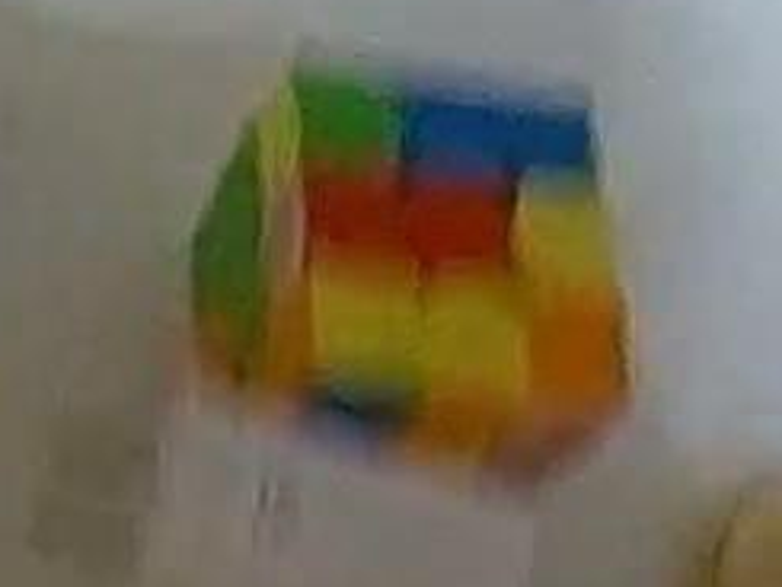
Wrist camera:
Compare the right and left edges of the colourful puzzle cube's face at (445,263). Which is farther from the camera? Right
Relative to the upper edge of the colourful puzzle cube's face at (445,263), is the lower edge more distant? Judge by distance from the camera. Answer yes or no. No
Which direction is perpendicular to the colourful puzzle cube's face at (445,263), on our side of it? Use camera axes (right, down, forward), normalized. x=0.37, y=-0.44, z=-0.82
